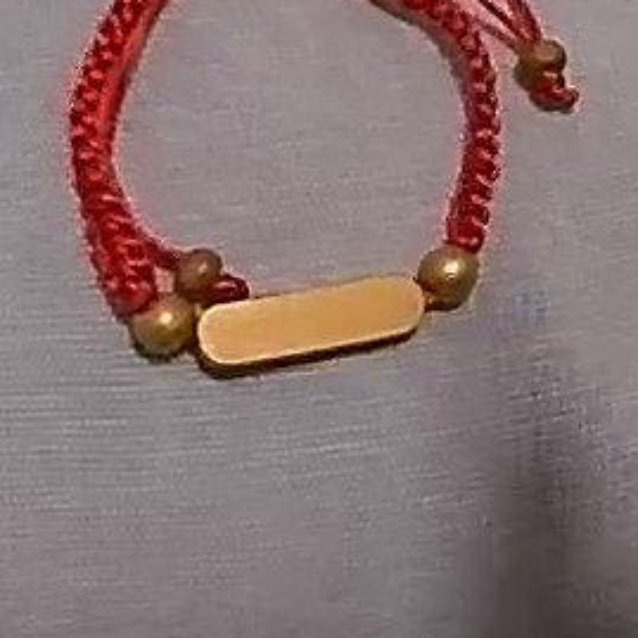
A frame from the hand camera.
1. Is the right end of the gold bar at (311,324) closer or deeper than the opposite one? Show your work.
Ends: right (426,302); left (195,342)
Axis, left to right (right, down, forward): (0.96, -0.17, 0.21)
Result: deeper
